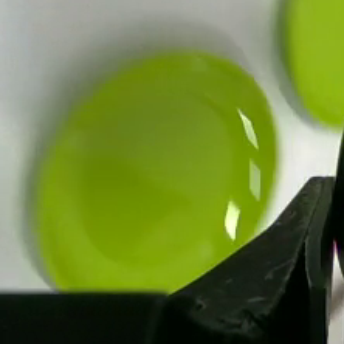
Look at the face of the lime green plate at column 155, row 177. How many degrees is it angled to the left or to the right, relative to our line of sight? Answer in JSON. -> {"direction": "right", "degrees": 34}
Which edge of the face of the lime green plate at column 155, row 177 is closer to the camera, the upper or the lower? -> the upper edge
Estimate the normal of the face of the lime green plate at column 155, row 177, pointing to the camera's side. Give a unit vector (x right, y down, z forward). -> x=0.55, y=0.29, z=-0.78
